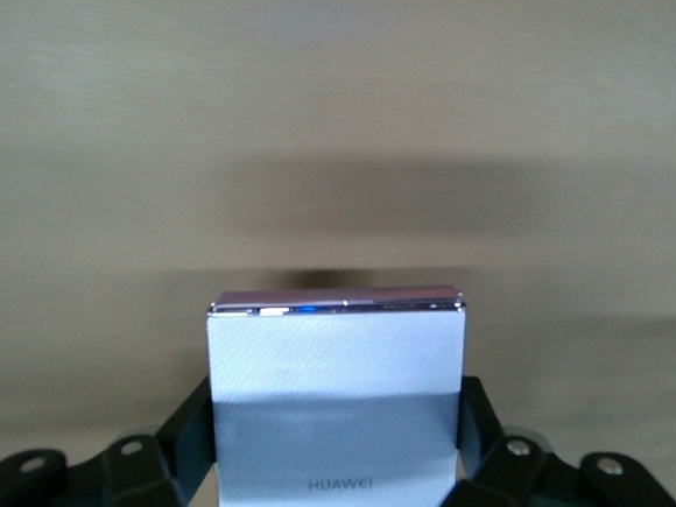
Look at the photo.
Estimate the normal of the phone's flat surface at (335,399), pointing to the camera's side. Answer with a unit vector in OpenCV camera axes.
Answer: [-0.01, 0.20, -0.98]
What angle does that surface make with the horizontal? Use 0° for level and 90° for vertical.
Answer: 5°
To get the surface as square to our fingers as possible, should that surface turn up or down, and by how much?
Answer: turn it 2° up
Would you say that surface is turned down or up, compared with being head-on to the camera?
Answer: down
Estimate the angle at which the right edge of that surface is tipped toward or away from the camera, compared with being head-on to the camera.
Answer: 1° toward the camera
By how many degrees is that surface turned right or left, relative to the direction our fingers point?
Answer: 4° right
